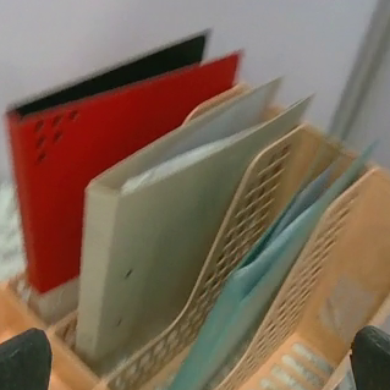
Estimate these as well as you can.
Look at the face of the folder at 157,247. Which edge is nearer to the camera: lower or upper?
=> Upper
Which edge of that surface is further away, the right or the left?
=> Right
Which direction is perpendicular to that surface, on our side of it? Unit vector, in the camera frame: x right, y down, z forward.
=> [0.67, 0.60, -0.44]
